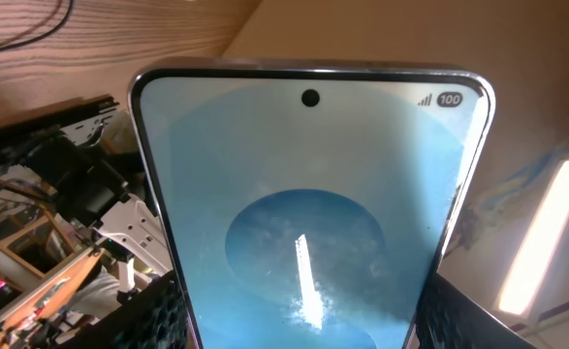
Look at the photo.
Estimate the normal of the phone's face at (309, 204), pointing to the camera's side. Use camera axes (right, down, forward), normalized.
[-0.07, 0.47, -0.88]
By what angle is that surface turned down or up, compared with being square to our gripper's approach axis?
2° down
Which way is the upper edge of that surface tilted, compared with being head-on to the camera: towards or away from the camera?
towards
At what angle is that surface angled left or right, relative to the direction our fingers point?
1° left
